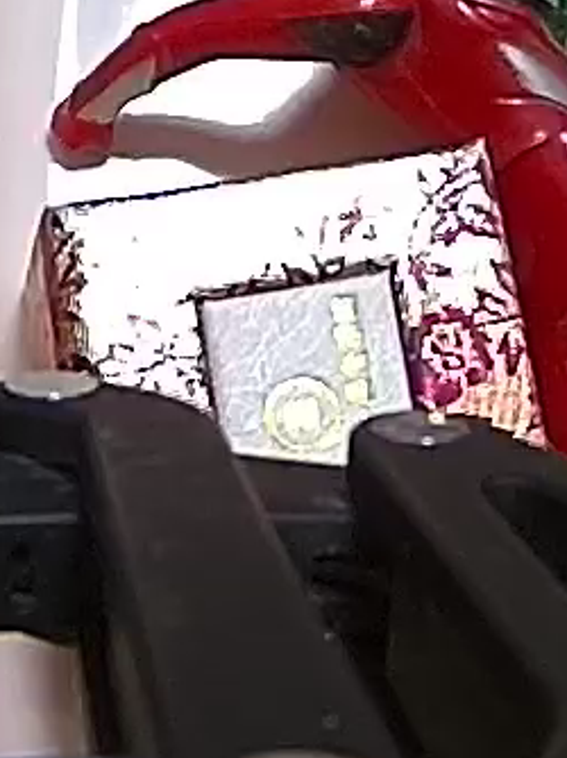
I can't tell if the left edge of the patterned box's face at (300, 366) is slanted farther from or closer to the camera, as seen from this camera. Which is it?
closer to the camera
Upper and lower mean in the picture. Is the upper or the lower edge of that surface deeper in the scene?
the upper edge
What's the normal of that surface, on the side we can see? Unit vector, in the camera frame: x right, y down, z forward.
[0.15, -0.18, -0.97]
